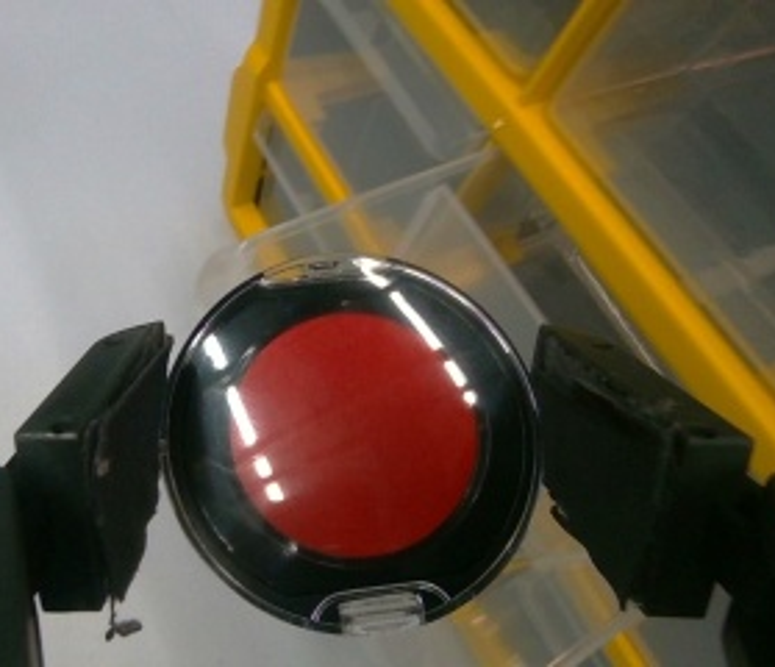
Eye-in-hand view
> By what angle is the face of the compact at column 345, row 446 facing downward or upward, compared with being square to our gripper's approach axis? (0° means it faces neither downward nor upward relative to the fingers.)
Up by 40 degrees.
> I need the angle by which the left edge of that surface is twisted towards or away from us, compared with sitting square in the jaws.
Away by 1 degree.
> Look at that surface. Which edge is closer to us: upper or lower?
Lower.
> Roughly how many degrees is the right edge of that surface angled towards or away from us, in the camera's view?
Away by 4 degrees.
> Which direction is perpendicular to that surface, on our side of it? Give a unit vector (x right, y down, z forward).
(0.13, -0.37, -0.92)
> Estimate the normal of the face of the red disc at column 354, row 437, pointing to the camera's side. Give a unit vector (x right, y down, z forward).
(0.15, -0.36, -0.92)
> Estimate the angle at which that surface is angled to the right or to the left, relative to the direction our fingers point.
Left by 1 degree.
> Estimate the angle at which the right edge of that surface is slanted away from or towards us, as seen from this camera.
Away by 6 degrees.
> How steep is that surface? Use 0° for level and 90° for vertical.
12 degrees.
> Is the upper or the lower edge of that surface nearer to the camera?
Lower.
